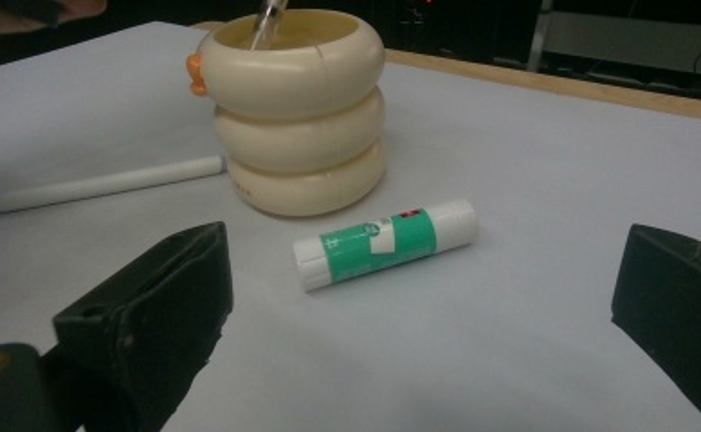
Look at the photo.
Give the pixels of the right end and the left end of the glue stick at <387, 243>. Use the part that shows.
<476, 218> and <298, 267>
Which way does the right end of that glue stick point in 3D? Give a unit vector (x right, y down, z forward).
[0.95, -0.24, 0.19]
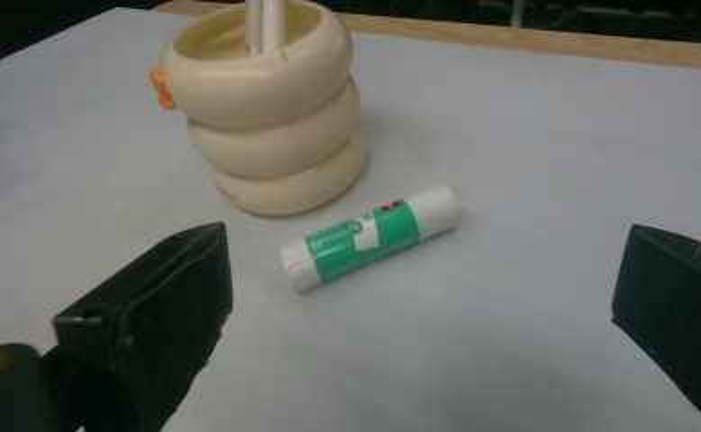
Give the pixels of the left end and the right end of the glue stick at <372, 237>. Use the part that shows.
<286, 271> and <456, 203>
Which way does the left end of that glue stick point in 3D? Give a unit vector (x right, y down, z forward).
[-0.92, 0.35, -0.16]
